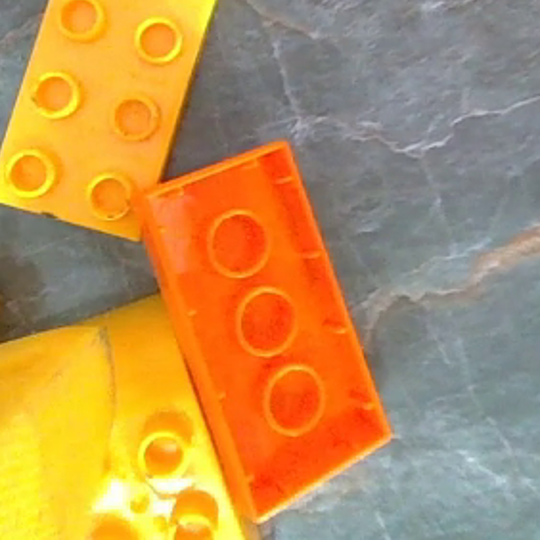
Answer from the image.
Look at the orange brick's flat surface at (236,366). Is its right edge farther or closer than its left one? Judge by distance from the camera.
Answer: farther
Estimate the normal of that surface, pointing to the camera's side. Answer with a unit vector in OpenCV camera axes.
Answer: (0.31, 0.02, -0.95)
